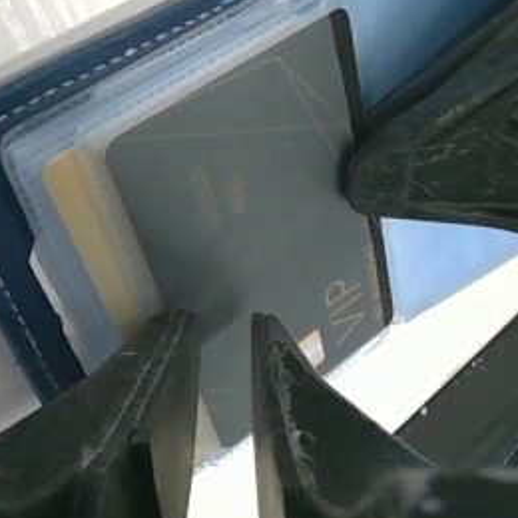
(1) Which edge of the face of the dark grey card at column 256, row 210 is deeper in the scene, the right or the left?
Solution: Right.
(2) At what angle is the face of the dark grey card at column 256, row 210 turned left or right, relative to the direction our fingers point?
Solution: 38° right.
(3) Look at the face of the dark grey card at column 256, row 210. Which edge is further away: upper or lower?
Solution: Lower.
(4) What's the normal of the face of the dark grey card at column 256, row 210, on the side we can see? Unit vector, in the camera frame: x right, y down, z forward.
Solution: (0.59, 0.40, -0.70)
